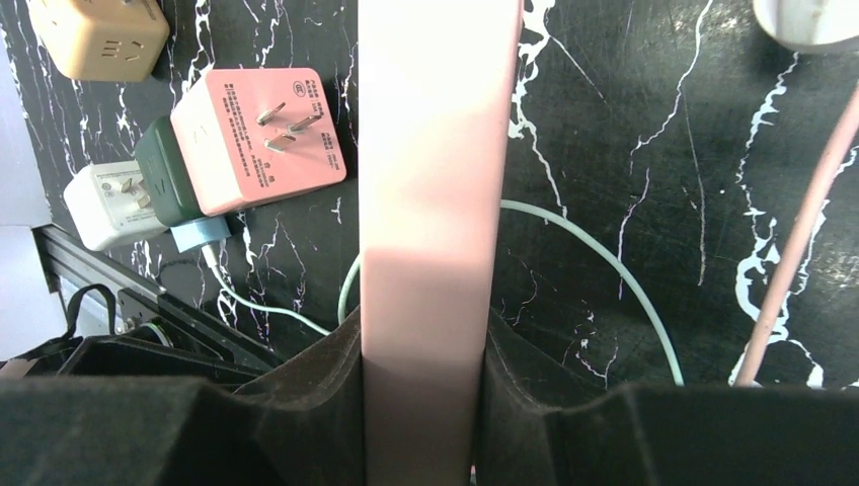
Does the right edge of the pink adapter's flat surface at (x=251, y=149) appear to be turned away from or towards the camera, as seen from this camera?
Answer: away
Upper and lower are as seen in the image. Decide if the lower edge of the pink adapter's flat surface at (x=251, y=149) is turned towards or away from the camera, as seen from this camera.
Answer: towards
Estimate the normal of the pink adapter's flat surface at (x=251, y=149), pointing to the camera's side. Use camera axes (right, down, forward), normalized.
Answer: x=0.68, y=-0.07, z=-0.73
